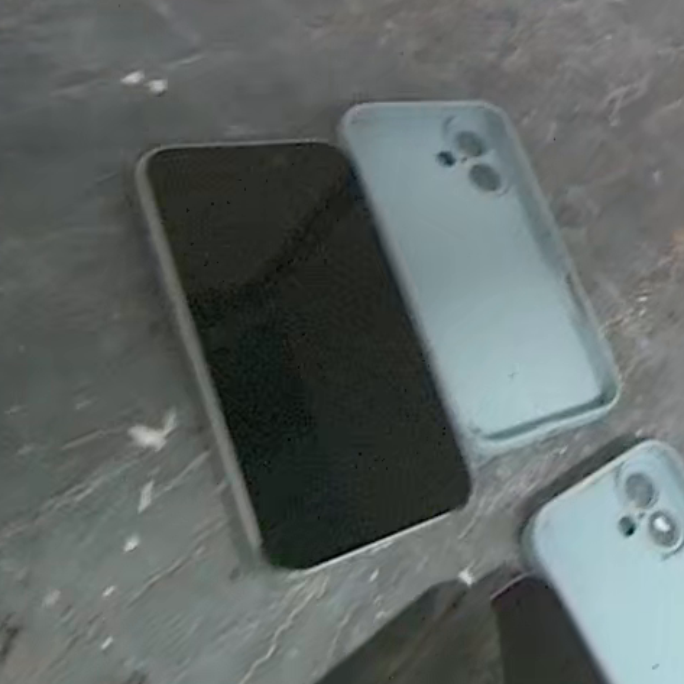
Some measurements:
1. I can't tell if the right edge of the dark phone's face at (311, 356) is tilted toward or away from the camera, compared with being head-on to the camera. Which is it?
away
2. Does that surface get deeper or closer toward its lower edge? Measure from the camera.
closer
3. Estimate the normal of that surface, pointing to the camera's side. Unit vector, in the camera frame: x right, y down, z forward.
(0.37, -0.47, -0.80)
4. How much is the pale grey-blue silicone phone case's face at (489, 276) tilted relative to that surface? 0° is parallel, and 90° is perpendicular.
2°
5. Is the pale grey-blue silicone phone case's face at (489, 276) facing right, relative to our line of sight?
yep
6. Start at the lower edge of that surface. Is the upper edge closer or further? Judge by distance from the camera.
further
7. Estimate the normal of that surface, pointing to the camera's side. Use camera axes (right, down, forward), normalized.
(0.40, -0.47, -0.79)
